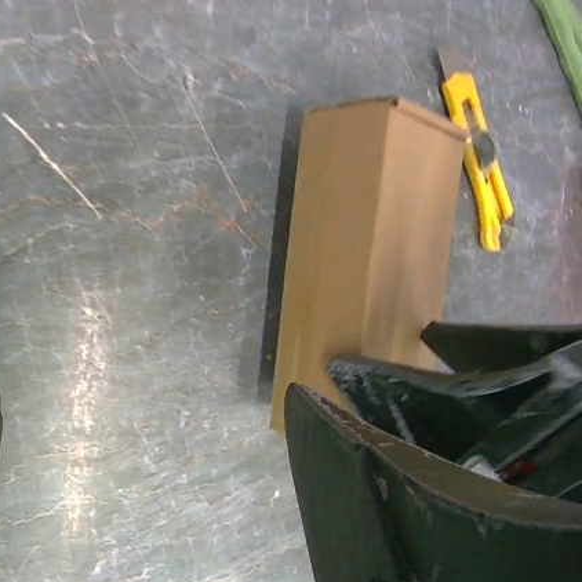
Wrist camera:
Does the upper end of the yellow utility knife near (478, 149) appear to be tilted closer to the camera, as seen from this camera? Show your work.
Ends: upper (449, 45); lower (505, 249)
Axis, lower to upper (right, down, forward): x=-0.37, y=-0.85, z=-0.38
Result: Yes.

